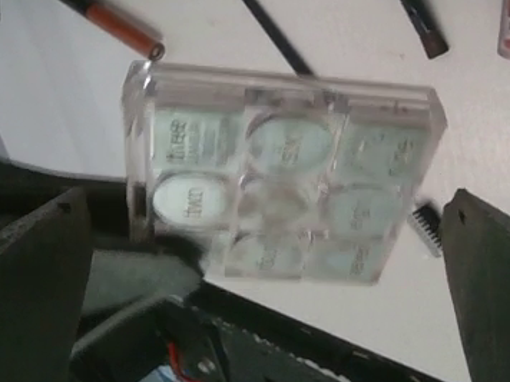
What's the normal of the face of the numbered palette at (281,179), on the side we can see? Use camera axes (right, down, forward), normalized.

(0.02, 0.65, -0.76)

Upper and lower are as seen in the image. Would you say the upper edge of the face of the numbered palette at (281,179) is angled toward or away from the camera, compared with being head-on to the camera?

toward

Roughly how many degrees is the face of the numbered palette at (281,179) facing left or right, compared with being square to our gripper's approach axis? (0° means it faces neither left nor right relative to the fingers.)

right by 2 degrees

